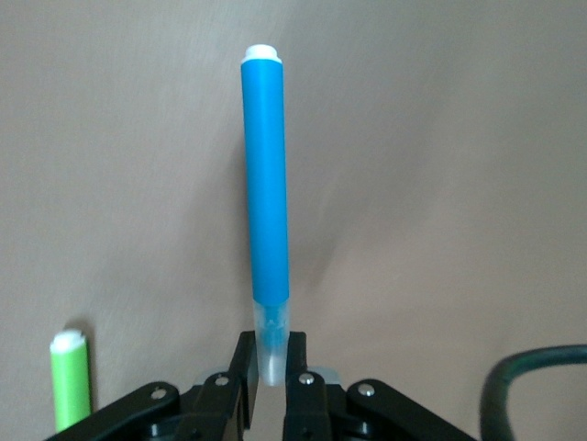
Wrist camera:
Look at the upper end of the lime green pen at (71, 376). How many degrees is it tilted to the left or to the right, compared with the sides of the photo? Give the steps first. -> Ends: upper (67, 329); lower (74, 426)
Result: 4 deg to the left
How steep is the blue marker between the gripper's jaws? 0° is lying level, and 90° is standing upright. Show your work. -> Ends: upper (262, 45); lower (273, 385)
Axis, lower to upper (right, down, forward): x=-0.01, y=-0.97, z=-0.24
Up: x=0.20, y=0.10, z=-0.97
Result: 7 deg
